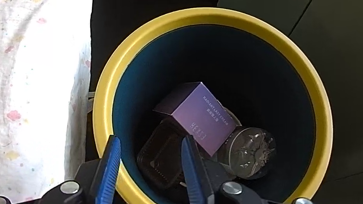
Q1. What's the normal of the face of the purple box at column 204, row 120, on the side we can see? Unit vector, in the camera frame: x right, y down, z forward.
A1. x=0.37, y=0.06, z=-0.93

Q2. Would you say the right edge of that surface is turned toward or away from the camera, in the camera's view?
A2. Away.

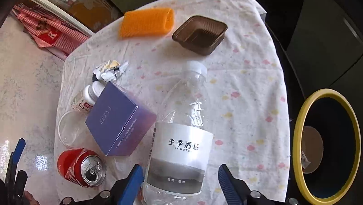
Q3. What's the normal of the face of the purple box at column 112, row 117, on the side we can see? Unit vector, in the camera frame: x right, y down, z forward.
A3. x=-0.30, y=-0.30, z=-0.91

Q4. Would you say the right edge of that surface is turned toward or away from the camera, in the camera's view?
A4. Toward.

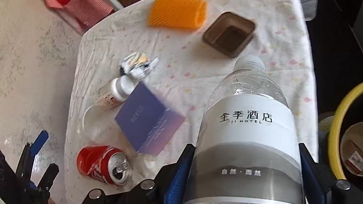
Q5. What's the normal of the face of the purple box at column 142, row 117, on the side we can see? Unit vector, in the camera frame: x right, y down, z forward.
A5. x=-0.48, y=-0.27, z=-0.83

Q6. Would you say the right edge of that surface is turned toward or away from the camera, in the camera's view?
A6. Toward.

